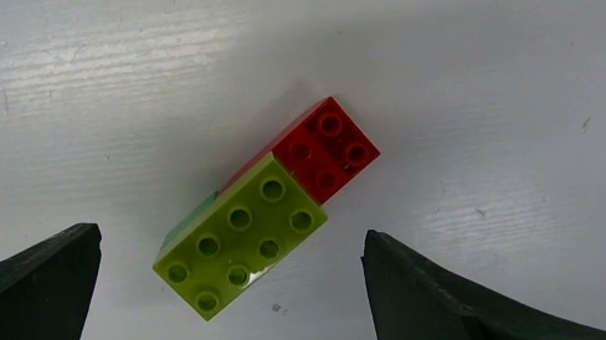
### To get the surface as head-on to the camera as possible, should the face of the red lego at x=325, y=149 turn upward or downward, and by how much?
turn it 7° up

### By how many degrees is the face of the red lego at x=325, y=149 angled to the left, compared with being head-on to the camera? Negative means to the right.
-13

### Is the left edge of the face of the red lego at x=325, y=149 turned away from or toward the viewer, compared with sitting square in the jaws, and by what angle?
4° toward

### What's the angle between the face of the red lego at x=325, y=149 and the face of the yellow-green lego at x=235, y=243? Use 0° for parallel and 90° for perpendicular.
5°

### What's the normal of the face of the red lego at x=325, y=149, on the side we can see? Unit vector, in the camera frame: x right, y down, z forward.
(0.17, 0.17, -0.97)

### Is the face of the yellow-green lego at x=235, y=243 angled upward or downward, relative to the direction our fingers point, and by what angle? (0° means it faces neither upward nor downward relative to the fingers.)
34° up

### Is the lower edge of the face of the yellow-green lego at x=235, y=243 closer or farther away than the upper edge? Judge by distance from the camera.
farther away

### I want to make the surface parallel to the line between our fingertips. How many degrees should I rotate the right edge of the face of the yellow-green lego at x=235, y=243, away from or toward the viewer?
turn it 3° toward the viewer

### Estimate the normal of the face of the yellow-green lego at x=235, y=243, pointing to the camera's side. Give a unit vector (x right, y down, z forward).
(0.15, 0.25, -0.96)

